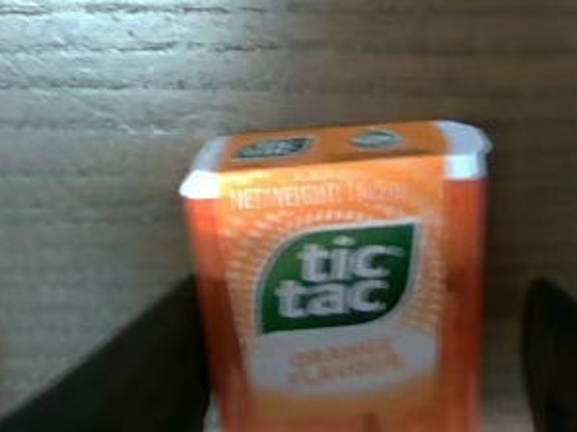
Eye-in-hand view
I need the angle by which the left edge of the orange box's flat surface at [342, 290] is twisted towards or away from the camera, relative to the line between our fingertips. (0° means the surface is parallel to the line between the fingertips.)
towards the camera by 9 deg
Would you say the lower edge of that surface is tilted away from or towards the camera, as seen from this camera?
away from the camera
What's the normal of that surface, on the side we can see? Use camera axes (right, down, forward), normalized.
x=-0.01, y=0.39, z=-0.92
